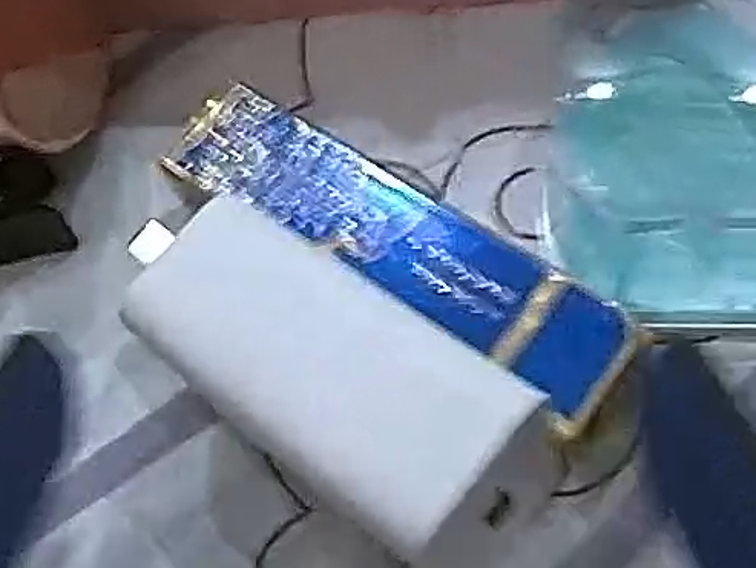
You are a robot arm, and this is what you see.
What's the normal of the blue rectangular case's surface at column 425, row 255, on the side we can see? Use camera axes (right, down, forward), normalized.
x=-0.14, y=-0.44, z=-0.89

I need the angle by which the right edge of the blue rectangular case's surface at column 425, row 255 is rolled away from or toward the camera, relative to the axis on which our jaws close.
Toward by 10 degrees

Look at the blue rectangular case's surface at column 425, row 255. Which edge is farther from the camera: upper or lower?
Upper

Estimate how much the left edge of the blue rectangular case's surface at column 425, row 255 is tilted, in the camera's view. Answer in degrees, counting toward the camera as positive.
-6

